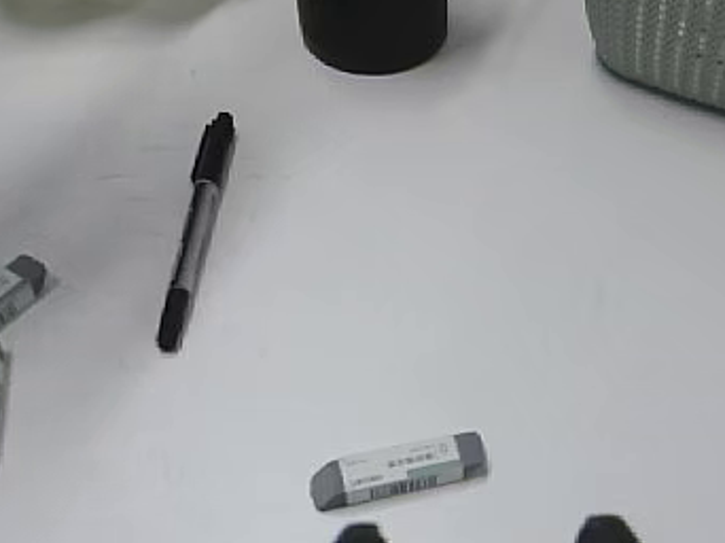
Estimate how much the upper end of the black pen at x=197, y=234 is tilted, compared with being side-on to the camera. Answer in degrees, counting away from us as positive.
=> 41
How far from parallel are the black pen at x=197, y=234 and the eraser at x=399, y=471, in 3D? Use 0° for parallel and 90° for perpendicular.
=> 72°.
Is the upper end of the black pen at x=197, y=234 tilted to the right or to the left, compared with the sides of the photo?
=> Right.
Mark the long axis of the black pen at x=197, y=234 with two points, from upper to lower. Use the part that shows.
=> x=227, y=114 and x=167, y=352
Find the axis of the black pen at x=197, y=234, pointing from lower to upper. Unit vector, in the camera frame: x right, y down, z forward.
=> x=0.10, y=-0.75, z=0.65
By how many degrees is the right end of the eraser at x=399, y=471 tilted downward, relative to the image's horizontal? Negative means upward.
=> -13
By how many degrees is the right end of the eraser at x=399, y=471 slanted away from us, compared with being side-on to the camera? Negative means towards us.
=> 6
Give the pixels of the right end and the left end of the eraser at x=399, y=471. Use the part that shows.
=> x=486, y=451 and x=311, y=492
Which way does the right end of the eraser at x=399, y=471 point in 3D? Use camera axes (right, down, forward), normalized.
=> x=0.98, y=-0.20, z=0.10
